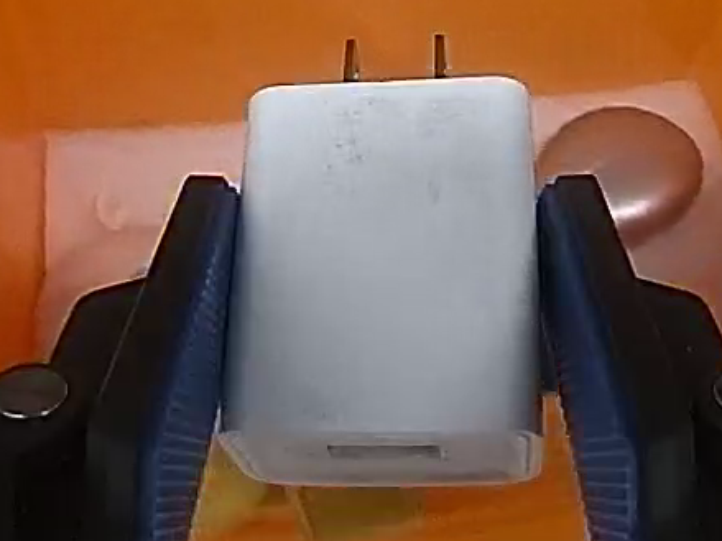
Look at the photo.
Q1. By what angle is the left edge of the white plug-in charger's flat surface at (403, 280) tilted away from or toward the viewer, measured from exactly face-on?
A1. away by 2°

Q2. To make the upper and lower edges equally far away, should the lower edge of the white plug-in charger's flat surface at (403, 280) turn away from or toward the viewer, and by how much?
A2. turn it away from the viewer by 9°

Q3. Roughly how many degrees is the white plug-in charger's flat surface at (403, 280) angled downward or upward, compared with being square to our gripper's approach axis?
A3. up by 43°

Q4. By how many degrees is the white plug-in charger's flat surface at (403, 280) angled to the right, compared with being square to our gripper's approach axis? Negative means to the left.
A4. -5

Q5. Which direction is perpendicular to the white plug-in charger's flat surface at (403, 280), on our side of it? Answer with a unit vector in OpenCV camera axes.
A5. x=-0.07, y=-0.17, z=-0.98

